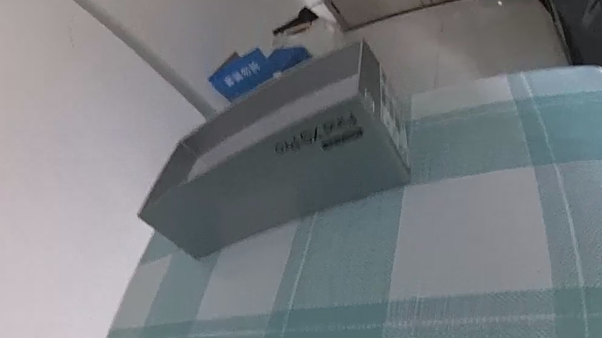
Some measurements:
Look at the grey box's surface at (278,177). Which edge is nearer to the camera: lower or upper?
upper
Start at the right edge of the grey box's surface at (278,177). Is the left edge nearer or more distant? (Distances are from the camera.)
more distant
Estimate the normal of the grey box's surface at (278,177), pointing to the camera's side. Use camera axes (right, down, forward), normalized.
x=-0.15, y=0.63, z=-0.76
